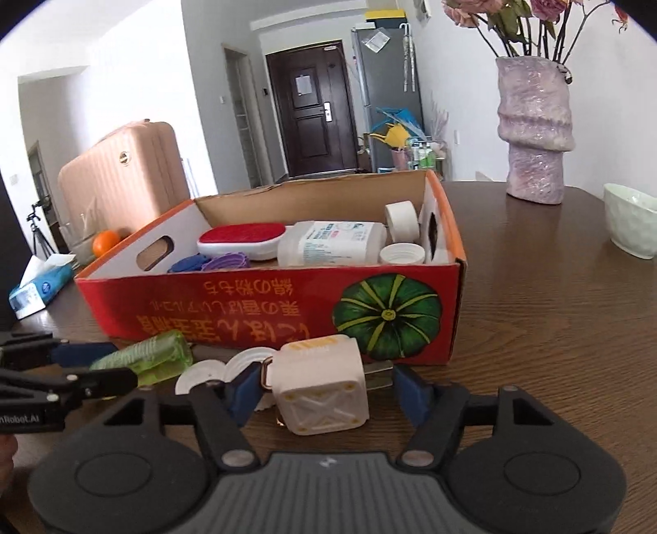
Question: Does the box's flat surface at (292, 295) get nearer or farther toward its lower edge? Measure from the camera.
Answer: Farther

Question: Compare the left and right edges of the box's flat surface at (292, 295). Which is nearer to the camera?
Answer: Right

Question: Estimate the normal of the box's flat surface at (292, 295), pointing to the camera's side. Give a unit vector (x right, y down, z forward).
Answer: x=-0.22, y=0.51, z=-0.83

